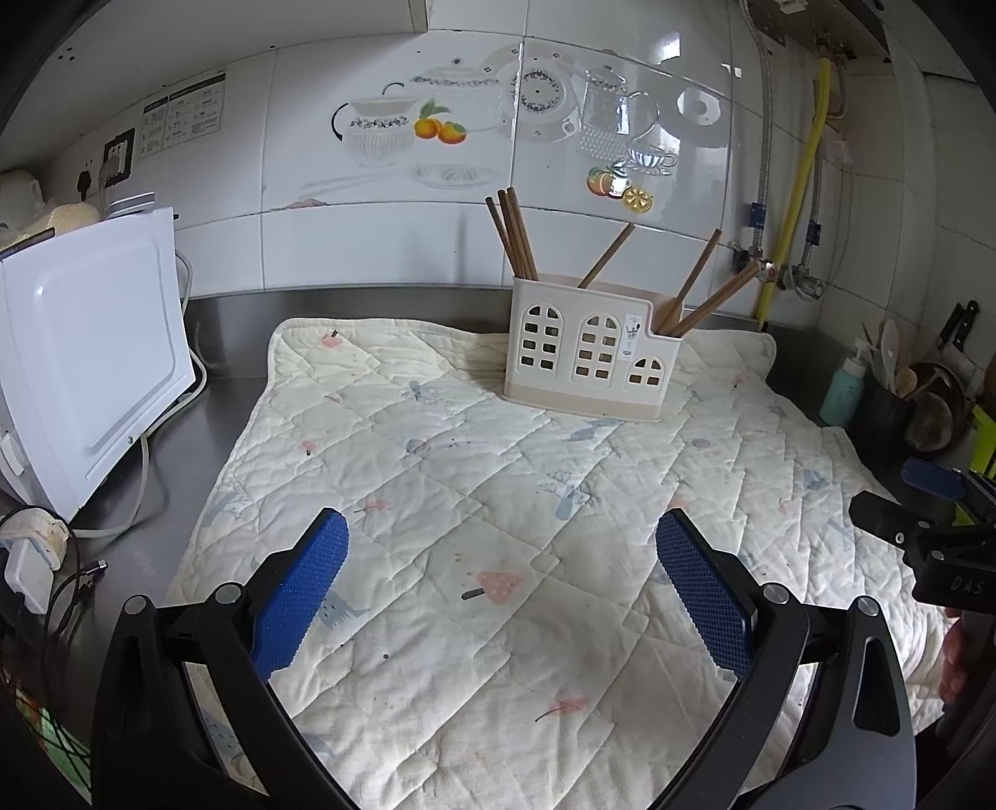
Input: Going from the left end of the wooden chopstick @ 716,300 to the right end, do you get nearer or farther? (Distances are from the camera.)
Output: Nearer
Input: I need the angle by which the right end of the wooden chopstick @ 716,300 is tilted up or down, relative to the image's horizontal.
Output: Up by 40°
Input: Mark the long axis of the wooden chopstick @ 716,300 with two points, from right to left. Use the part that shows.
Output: 759,263 and 671,337
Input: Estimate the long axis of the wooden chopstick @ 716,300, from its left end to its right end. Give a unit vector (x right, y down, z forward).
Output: (0.45, -0.46, -0.76)
